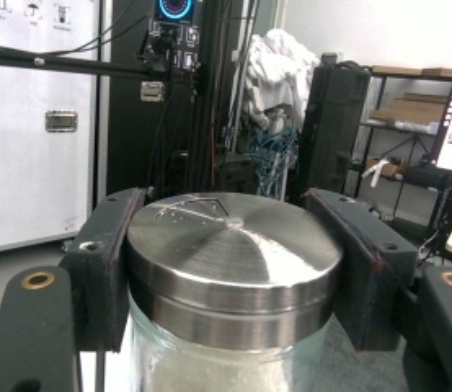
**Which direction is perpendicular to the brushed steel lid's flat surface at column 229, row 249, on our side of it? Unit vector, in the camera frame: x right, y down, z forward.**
x=0.08, y=-0.92, z=-0.37

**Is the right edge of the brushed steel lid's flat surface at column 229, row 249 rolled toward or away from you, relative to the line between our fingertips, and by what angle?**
2° away.

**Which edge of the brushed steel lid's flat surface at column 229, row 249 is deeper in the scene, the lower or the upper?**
Upper.

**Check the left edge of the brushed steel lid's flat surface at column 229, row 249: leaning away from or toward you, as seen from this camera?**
Toward.

